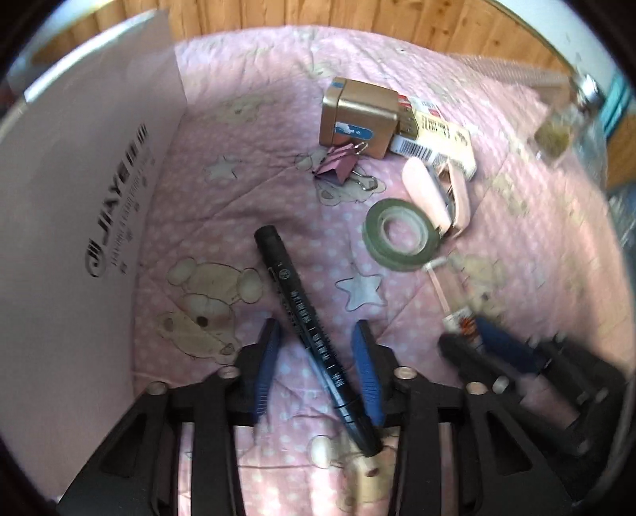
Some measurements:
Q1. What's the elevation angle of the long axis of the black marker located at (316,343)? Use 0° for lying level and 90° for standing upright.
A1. 1 degree.

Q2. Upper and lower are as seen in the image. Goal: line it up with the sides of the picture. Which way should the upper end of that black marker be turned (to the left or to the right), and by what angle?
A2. Turn it to the right by 27 degrees.

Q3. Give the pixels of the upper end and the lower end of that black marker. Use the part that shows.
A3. (262,227) and (375,454)

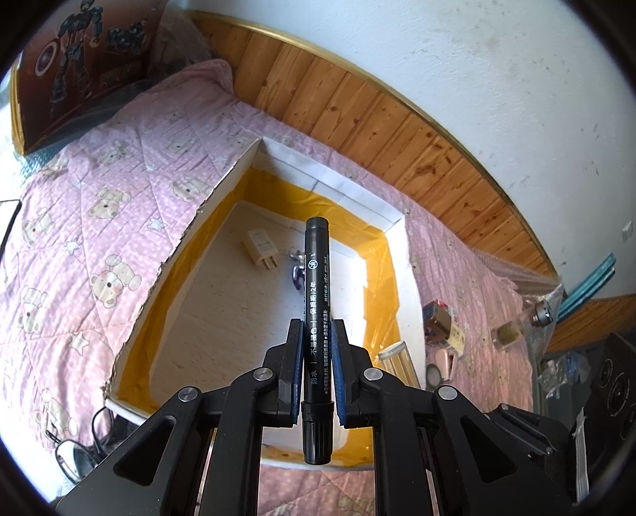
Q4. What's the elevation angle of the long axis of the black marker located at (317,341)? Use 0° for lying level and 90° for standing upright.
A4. 10 degrees.

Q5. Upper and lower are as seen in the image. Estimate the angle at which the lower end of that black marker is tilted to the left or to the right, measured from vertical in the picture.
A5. 0 degrees.

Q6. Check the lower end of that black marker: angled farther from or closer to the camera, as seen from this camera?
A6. Closer to the camera.

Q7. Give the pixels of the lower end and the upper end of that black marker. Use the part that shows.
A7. (316,464) and (317,216)

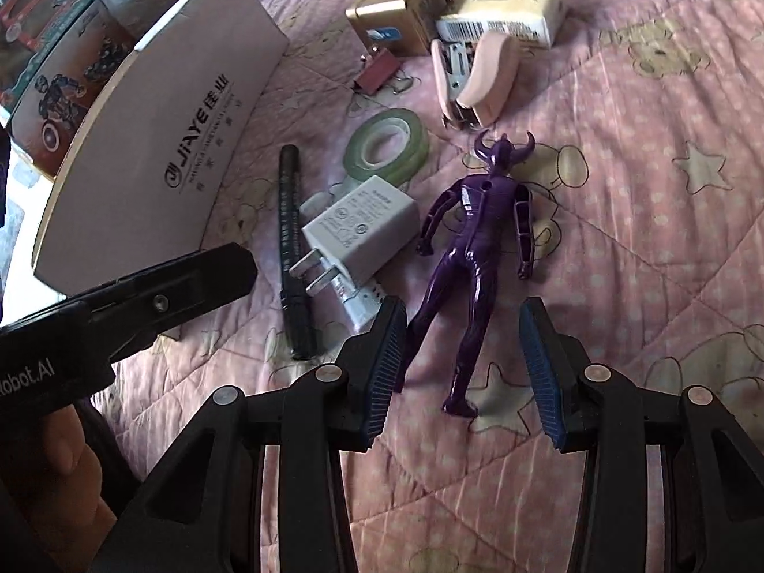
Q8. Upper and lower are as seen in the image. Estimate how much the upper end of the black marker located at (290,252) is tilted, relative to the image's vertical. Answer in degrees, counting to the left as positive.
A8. 4

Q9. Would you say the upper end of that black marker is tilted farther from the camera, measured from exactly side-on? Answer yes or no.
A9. Yes.

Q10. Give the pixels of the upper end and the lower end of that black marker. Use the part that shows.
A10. (289,144) and (303,359)

